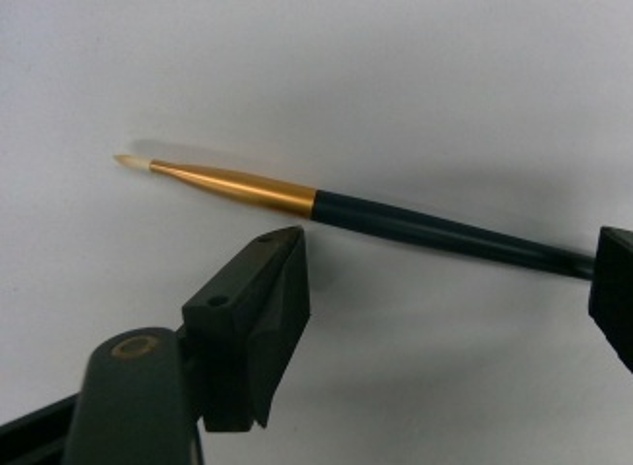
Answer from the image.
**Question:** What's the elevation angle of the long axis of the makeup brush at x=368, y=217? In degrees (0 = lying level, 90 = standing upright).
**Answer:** 0 degrees

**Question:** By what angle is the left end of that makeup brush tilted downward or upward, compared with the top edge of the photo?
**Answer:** up by 14 degrees

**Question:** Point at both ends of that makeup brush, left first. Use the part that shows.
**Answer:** x=115, y=156 and x=592, y=271

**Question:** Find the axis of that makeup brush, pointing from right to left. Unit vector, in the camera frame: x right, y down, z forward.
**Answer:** [-0.97, -0.23, 0.06]

